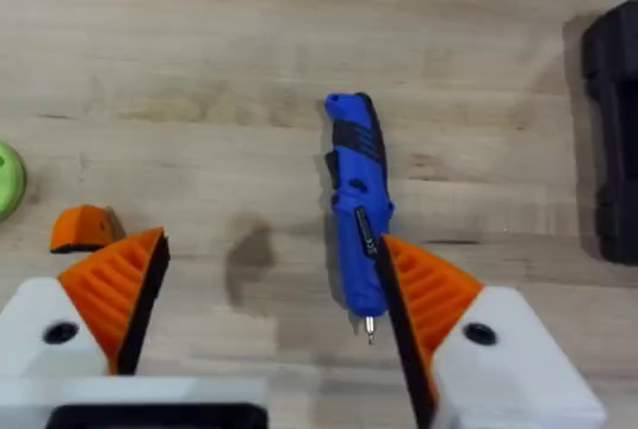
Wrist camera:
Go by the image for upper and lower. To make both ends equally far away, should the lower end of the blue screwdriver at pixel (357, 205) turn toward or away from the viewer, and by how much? turn it 9° away from the viewer
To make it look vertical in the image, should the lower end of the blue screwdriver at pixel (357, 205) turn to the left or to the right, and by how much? 0°
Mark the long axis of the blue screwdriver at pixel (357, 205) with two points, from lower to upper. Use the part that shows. (356, 319) and (357, 91)
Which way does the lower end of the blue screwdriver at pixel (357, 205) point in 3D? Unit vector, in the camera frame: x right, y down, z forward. [-0.02, 0.99, -0.13]
